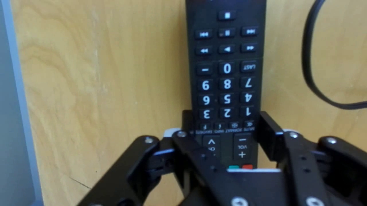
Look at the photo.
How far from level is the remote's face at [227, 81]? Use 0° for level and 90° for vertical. 2 degrees
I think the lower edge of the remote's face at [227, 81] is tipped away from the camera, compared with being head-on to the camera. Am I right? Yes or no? yes
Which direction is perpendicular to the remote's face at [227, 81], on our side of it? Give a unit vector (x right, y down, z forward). (-0.08, 0.31, -0.95)
